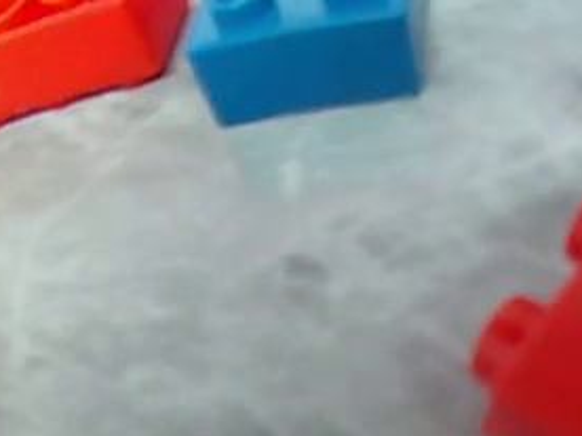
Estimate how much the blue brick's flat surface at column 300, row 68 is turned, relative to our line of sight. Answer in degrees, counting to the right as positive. -7
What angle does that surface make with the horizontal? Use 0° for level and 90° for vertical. 88°
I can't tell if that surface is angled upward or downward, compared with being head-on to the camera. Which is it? downward
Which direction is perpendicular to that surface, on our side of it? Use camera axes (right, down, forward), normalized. (-0.07, 0.79, -0.61)
